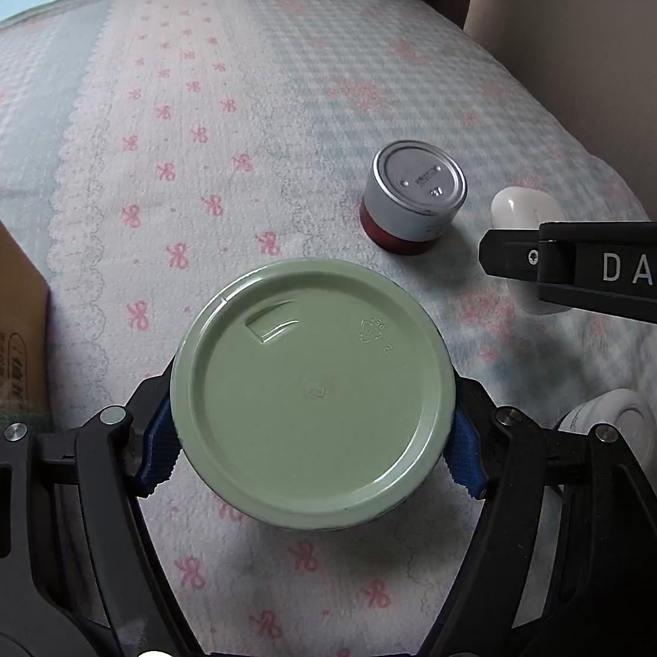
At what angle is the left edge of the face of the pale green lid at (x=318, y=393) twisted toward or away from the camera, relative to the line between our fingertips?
toward by 4 deg

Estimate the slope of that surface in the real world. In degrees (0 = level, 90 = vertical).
4 deg

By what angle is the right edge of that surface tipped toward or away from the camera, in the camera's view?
away by 6 deg

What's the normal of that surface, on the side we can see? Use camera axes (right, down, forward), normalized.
[0.13, -0.30, -0.94]

